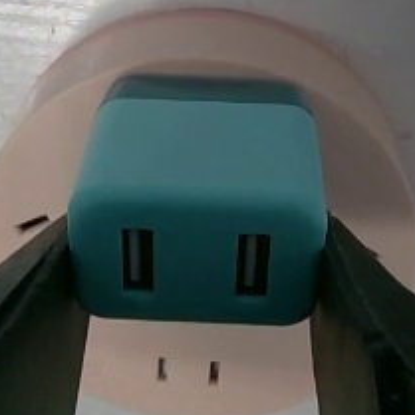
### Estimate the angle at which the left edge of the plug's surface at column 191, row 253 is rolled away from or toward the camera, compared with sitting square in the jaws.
0 degrees

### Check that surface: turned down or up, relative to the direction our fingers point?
Up

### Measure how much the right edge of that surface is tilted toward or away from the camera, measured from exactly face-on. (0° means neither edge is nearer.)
Toward by 4 degrees

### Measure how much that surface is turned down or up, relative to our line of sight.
Down by 31 degrees

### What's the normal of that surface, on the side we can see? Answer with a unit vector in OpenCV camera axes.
(-0.04, 0.46, -0.89)

